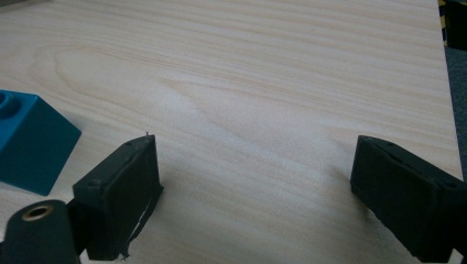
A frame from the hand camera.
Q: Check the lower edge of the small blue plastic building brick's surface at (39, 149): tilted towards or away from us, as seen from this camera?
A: Away.
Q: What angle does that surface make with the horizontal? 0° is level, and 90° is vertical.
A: 88 degrees.
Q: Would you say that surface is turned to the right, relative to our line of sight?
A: Yes.
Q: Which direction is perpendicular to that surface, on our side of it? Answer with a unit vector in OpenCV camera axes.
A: (0.99, 0.16, -0.06)
